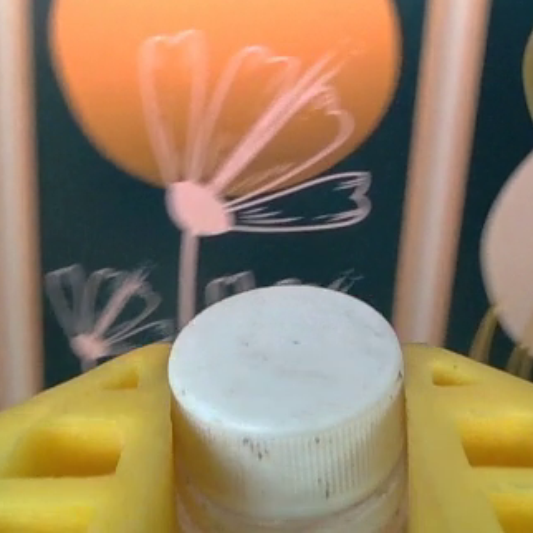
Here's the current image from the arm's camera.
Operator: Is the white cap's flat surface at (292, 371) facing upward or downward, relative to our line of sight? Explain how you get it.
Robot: Normal (right, down, forward): (0.01, -0.82, -0.57)
Result: up
